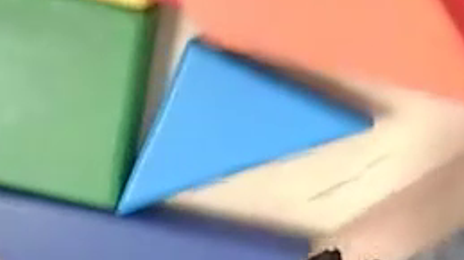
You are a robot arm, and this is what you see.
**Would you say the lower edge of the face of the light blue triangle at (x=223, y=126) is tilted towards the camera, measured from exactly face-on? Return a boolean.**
false

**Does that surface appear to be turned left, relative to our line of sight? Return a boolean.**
true

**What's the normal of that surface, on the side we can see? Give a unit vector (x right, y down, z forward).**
x=-0.19, y=0.27, z=-0.94

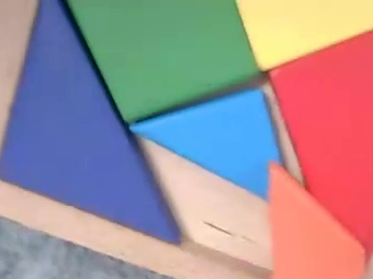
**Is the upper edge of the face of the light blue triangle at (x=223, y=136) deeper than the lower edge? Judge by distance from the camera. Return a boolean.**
false

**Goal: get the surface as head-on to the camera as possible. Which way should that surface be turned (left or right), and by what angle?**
0 degrees

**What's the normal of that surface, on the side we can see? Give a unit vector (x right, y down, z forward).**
x=-0.06, y=0.22, z=-0.97

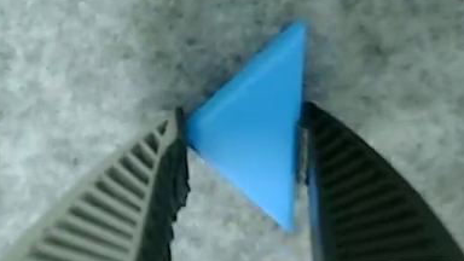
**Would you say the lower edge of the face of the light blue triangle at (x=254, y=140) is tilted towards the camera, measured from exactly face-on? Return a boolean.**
false

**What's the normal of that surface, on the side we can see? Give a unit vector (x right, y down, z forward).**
x=-0.03, y=0.33, z=-0.94

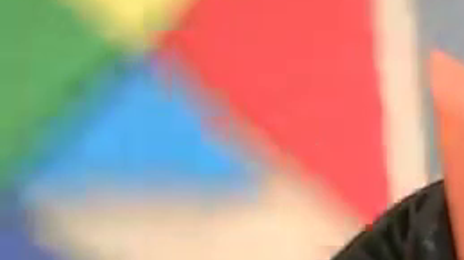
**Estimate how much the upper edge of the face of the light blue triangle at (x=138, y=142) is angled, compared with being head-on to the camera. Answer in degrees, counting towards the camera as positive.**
0

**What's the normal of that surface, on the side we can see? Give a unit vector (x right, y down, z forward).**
x=0.20, y=-0.02, z=-0.98

